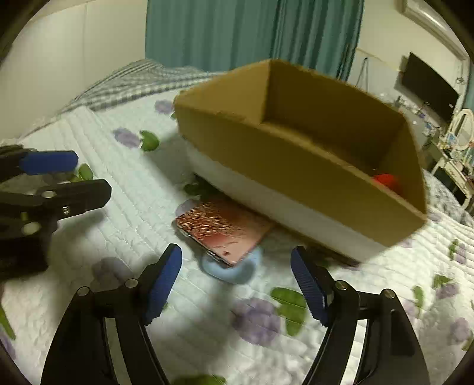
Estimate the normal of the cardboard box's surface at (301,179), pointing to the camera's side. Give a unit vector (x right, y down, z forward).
[-0.54, 0.63, -0.56]
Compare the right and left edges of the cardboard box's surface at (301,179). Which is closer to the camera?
Right.
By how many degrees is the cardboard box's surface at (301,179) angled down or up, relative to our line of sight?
Down by 38 degrees.
